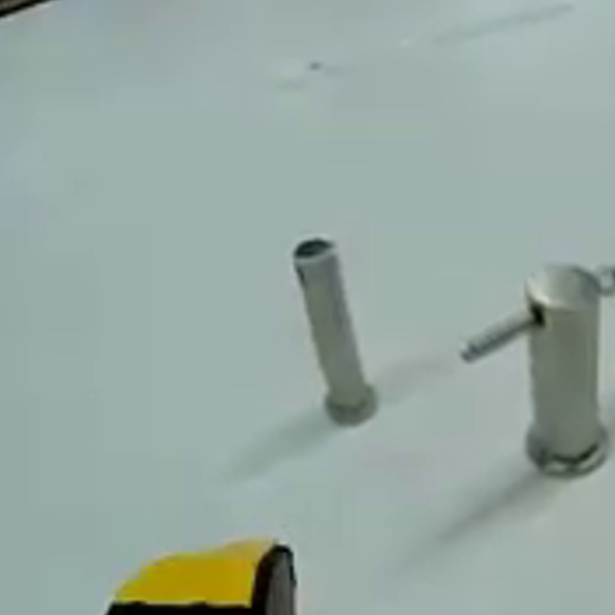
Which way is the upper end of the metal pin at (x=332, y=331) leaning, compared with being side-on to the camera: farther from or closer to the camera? Closer to the camera
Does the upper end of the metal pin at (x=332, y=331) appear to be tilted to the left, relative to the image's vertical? Yes
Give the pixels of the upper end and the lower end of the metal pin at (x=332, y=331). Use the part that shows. (x=312, y=238) and (x=356, y=423)
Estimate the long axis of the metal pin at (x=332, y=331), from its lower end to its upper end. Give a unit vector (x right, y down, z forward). x=-0.20, y=-0.78, z=-0.60
